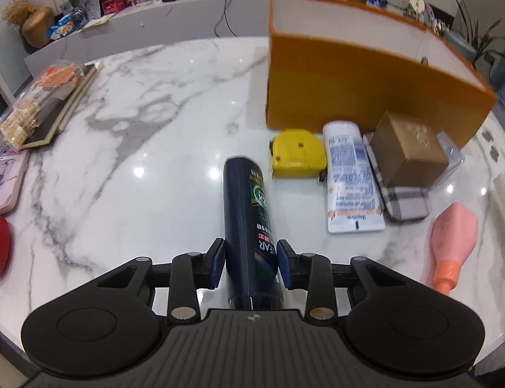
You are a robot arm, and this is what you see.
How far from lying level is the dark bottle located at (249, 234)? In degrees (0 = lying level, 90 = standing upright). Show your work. Ends: upper (240, 157); lower (258, 311)
Axis, lower to upper (right, down, forward): [-0.11, -0.76, 0.64]
Up: [-0.01, -0.49, -0.87]
Result: 10°
